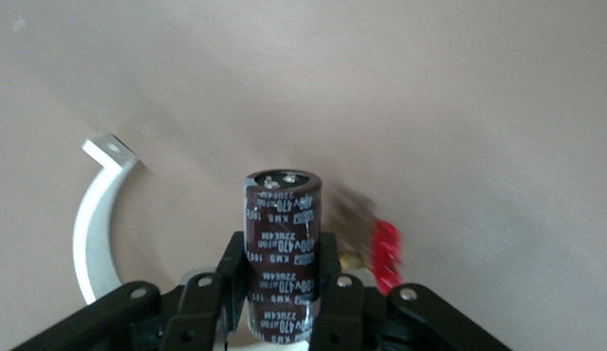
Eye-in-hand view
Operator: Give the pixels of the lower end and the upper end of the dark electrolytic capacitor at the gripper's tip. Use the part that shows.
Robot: (x=285, y=343) and (x=280, y=170)
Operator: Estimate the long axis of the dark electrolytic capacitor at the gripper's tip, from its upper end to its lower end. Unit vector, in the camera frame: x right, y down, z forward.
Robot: x=0.02, y=0.98, z=0.19
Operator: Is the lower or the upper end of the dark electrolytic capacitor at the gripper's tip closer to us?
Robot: the upper end
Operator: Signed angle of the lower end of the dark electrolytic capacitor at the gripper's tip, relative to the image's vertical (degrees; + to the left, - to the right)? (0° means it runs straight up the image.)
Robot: -2
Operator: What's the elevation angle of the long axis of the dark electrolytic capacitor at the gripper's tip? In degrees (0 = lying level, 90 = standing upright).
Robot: 2 deg
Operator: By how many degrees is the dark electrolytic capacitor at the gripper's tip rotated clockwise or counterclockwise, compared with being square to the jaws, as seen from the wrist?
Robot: 0 deg
